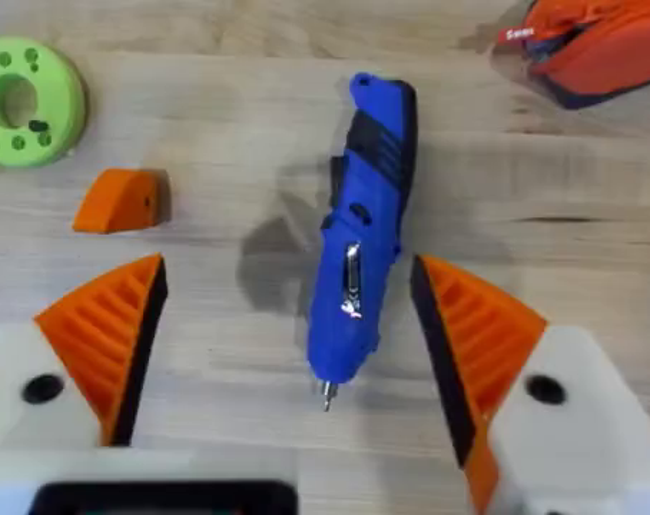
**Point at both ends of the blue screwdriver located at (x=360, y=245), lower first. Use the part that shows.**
(x=324, y=409) and (x=397, y=78)

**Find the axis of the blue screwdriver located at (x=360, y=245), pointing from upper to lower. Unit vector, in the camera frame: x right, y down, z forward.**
x=-0.21, y=0.98, z=0.05

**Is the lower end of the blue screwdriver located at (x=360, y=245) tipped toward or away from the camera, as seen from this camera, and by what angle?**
1 degree away

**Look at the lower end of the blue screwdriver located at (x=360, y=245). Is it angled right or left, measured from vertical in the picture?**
Left

